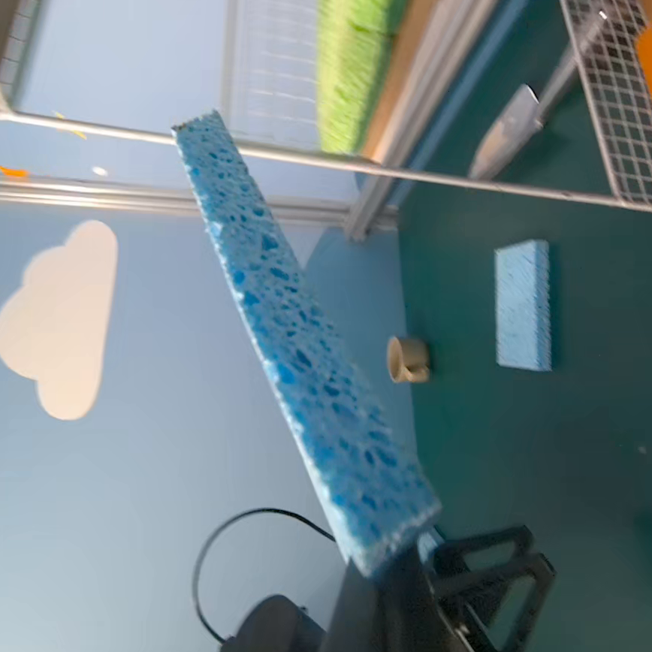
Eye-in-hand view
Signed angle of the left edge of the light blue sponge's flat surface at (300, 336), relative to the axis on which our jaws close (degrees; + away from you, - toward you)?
-3
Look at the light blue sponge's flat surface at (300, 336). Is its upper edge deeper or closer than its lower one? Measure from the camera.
Deeper
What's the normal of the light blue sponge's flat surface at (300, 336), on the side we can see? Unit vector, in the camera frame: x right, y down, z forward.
(-0.01, -0.62, -0.79)
